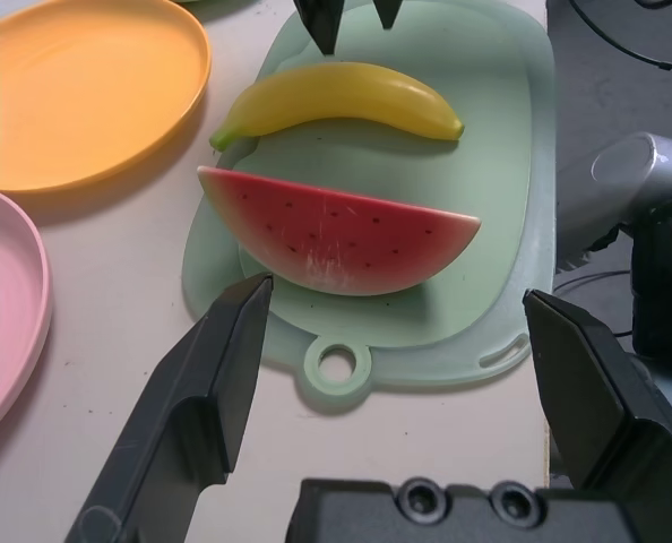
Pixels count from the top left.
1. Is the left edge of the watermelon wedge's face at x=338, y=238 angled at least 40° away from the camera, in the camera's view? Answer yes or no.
no
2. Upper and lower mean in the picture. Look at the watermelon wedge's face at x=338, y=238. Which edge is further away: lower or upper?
the lower edge
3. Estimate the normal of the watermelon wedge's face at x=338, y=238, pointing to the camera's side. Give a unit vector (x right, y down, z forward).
x=-0.23, y=0.64, z=-0.74
